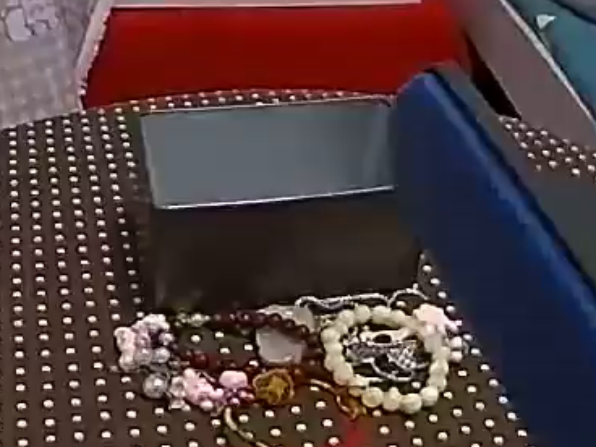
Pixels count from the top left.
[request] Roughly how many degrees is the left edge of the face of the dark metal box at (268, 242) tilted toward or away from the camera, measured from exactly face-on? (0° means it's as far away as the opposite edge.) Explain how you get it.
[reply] Normal (right, down, forward): x=0.24, y=0.56, z=-0.79
Result: Toward by 15°
